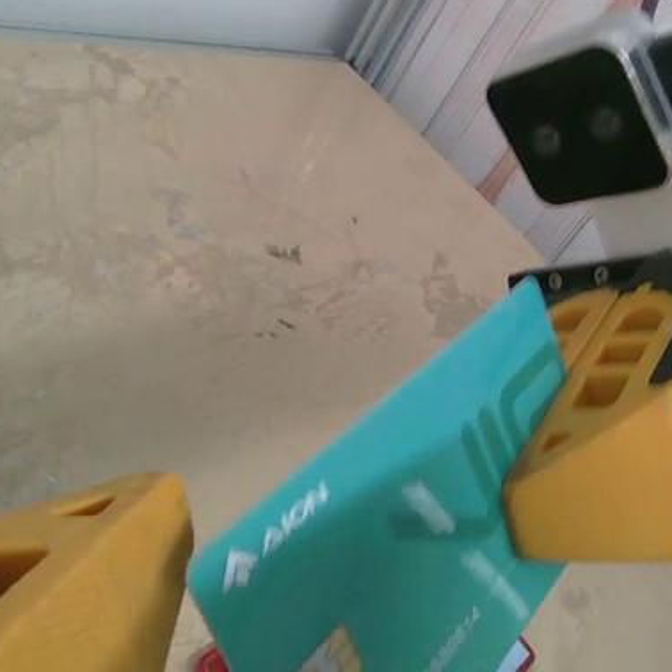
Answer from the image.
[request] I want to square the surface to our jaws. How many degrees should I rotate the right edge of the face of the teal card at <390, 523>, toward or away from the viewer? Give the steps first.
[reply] Normal (right, down, forward): (0.63, -0.03, -0.78)
Line between the fingertips: (0.99, 0.01, -0.13)
Result: turn it 46 degrees toward the viewer
